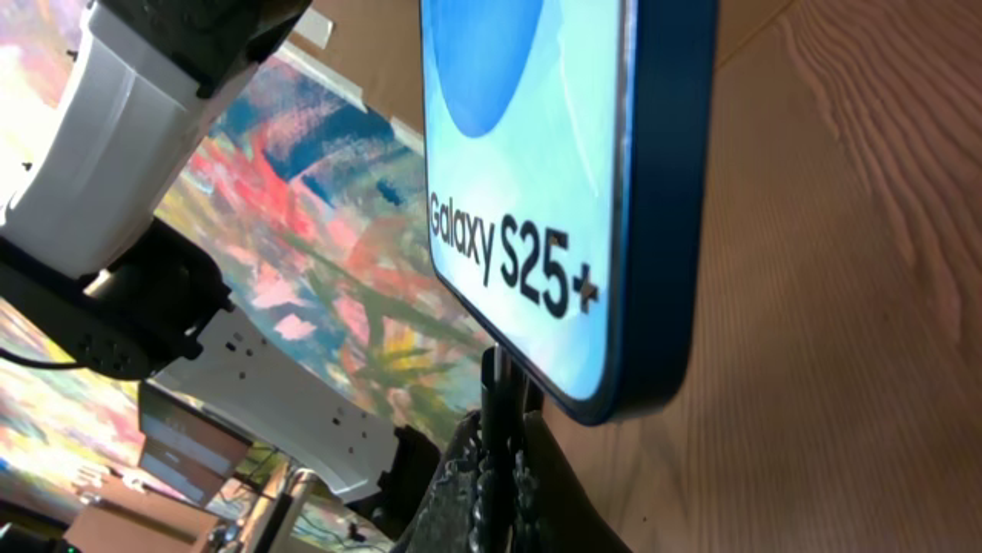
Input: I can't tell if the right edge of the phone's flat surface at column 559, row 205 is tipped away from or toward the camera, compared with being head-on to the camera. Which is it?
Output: Toward
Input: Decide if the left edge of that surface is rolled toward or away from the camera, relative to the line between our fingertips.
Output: Away
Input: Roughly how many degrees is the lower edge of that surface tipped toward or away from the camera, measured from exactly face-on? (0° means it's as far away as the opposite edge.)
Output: 0°
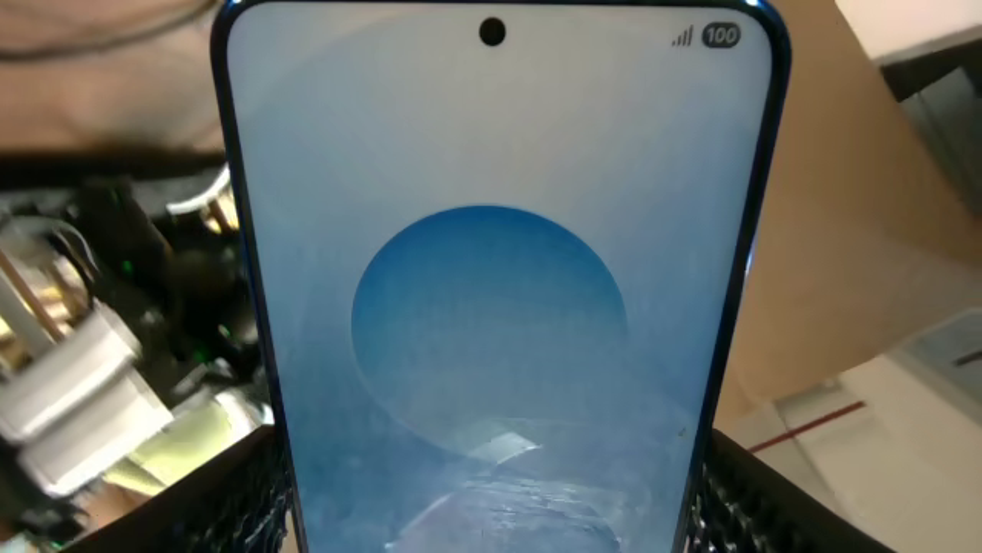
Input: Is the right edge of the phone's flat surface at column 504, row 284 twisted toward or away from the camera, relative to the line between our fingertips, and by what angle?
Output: 1° toward
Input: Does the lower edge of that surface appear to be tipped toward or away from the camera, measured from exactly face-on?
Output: Away
